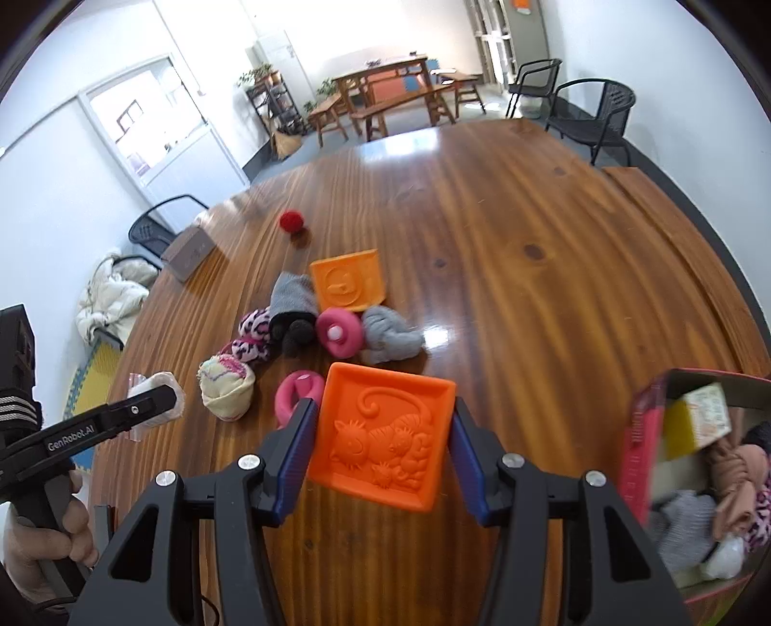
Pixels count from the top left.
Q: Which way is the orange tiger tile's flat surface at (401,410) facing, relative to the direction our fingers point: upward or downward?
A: upward
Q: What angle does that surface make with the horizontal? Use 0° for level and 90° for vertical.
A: 15°
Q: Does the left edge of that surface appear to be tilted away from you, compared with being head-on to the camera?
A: yes
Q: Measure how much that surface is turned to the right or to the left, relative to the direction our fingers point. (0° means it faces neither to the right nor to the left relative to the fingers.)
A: to the left by 15°
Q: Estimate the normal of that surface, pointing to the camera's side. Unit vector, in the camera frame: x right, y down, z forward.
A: x=-0.20, y=-0.38, z=-0.90
